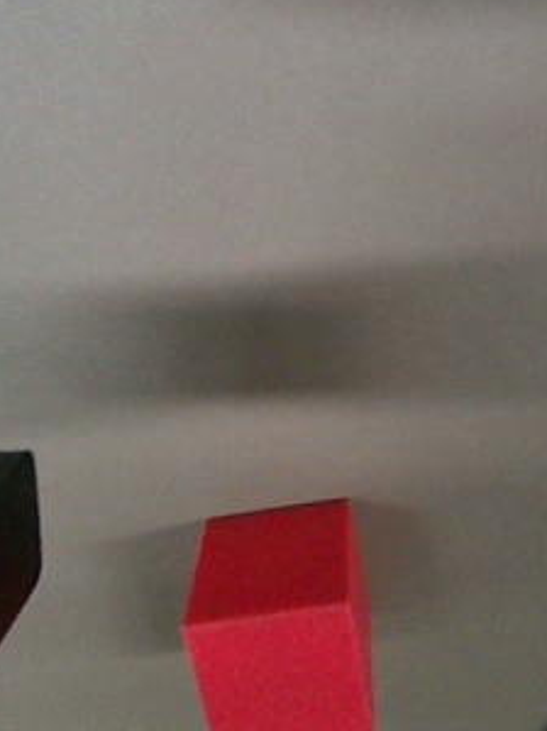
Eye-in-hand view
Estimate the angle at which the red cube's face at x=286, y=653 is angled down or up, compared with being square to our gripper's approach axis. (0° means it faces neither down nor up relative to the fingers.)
7 degrees down
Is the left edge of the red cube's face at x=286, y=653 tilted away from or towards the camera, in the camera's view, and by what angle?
4 degrees away from the camera
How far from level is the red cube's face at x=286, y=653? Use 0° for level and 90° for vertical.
3 degrees
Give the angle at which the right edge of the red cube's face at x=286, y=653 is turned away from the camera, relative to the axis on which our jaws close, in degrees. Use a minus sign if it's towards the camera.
1
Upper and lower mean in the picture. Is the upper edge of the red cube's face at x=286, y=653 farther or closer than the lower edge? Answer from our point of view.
Closer
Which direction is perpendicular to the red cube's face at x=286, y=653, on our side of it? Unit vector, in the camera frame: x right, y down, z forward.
(-0.08, 0.42, -0.90)
